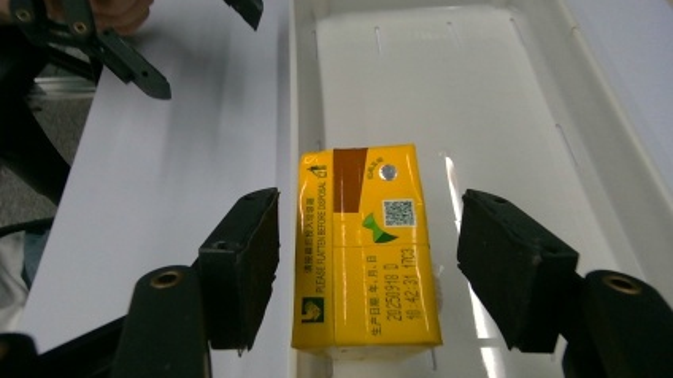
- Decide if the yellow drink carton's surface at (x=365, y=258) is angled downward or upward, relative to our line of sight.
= Up.
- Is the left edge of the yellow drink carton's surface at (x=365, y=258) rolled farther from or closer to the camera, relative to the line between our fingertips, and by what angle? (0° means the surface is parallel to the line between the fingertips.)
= 3 deg farther.
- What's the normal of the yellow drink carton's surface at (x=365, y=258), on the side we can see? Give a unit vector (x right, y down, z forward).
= x=-0.04, y=-0.46, z=-0.89
